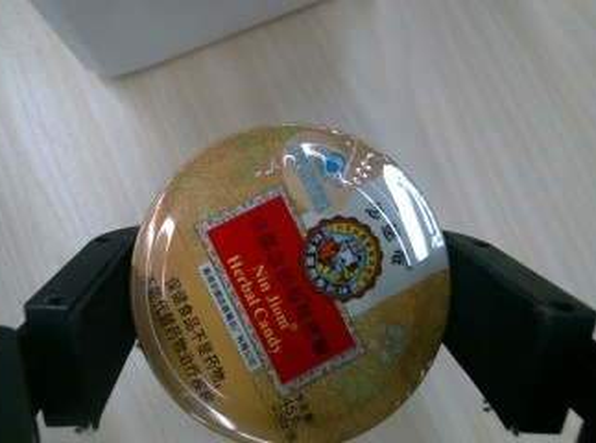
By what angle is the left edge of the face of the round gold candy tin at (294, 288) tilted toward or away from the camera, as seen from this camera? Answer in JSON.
{"direction": "toward", "degrees": 8}
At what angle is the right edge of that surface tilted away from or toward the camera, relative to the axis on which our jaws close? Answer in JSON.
{"direction": "away", "degrees": 1}
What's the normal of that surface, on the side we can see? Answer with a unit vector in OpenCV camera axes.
(0.16, -0.04, -0.99)
